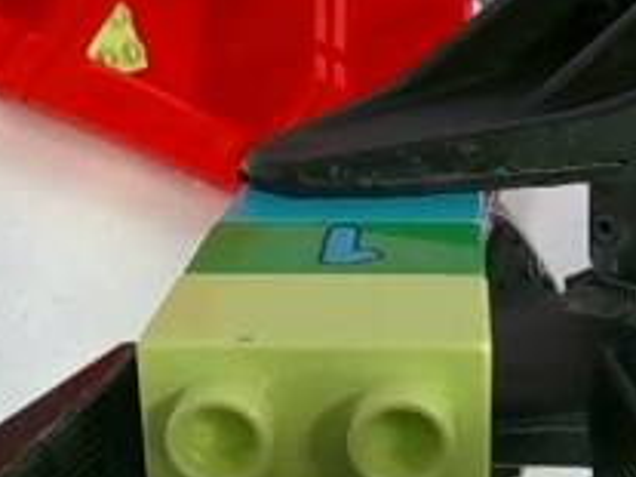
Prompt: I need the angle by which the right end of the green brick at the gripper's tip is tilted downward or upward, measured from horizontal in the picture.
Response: 1 deg downward

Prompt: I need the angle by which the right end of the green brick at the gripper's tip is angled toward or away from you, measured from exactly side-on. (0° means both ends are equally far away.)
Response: 3 deg toward me

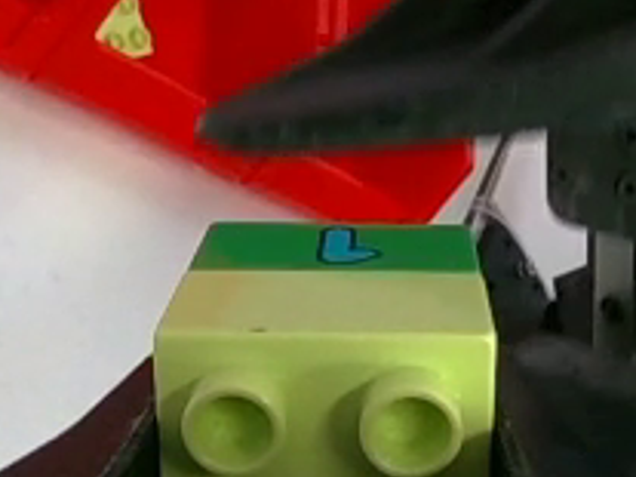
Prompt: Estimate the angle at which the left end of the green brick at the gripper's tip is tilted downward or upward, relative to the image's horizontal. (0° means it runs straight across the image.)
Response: 0 deg

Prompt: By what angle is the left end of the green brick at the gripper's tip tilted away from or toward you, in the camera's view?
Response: 6 deg toward me

